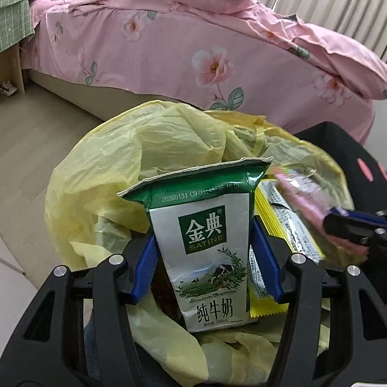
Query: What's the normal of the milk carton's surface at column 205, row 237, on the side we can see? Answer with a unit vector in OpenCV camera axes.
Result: x=0.10, y=0.26, z=-0.96
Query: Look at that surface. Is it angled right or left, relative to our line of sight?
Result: Right.
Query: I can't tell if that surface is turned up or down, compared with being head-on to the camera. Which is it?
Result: Down.
